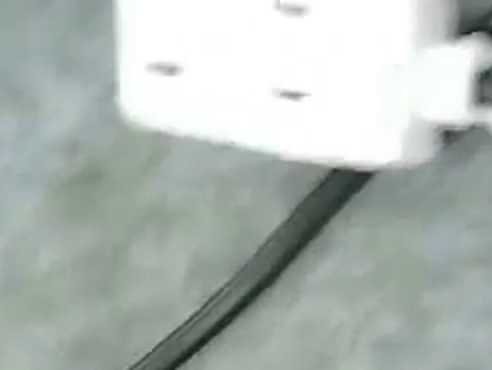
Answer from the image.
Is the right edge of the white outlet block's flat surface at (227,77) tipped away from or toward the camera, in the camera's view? toward the camera
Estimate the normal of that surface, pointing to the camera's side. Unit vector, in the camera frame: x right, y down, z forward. (-0.51, 0.17, -0.85)
